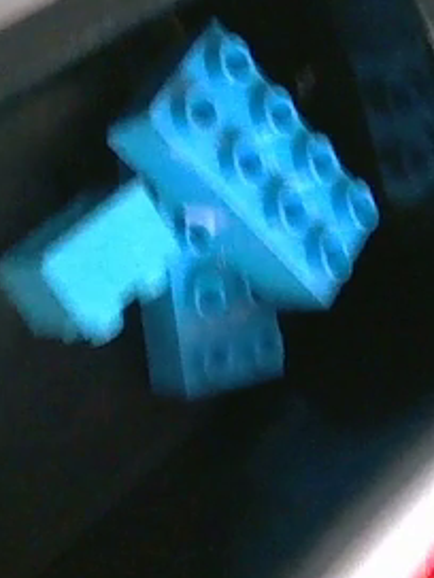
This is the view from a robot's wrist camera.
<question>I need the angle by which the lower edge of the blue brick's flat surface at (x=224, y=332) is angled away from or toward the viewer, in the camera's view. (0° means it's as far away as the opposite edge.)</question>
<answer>Away by 7 degrees</answer>
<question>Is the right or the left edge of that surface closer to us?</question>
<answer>Left</answer>
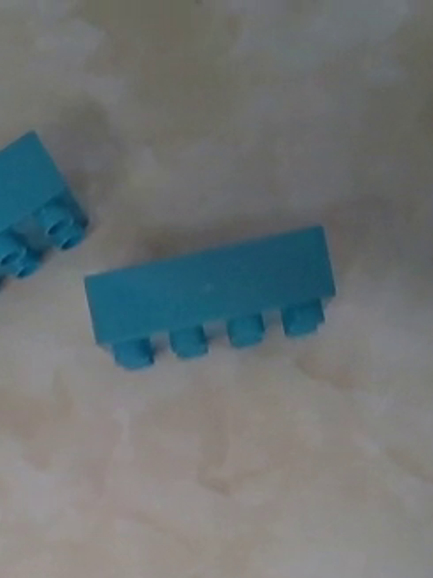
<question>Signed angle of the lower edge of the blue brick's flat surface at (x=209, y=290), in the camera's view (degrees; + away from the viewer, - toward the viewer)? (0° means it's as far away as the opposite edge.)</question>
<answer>-13</answer>
